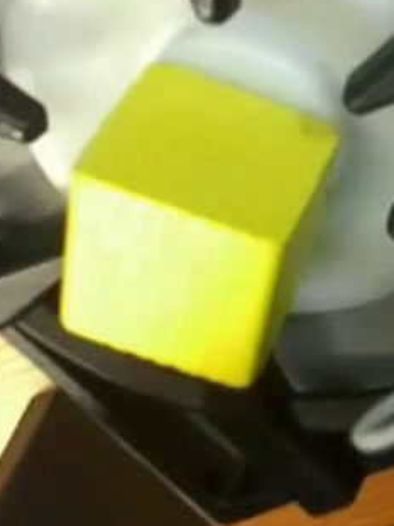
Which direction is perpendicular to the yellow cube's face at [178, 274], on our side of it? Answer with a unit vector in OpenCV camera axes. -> x=-0.37, y=0.58, z=-0.72
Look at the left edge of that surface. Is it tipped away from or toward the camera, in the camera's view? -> away
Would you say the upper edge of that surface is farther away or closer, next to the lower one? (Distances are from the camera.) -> closer
